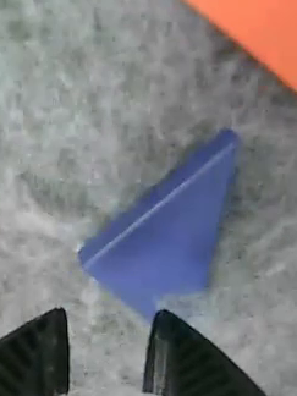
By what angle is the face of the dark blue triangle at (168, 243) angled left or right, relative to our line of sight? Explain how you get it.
Normal (right, down, forward): x=0.14, y=0.54, z=-0.83
Result: 12 deg right.

